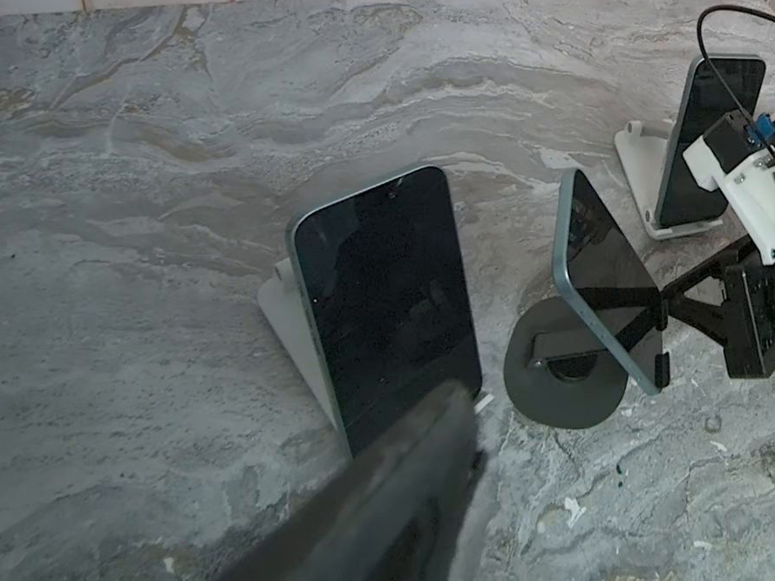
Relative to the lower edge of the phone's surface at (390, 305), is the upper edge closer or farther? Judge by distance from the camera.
Closer.
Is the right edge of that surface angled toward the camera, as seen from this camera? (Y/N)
N
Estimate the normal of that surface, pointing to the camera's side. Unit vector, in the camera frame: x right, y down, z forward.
x=0.46, y=0.36, z=-0.81
